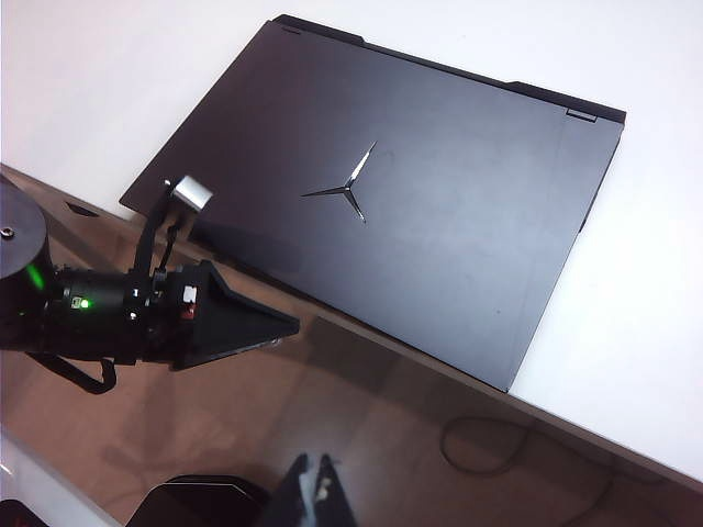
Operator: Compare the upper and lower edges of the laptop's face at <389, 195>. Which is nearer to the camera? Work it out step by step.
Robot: Normal (right, down, forward): (-0.13, -0.44, -0.89)
Result: lower
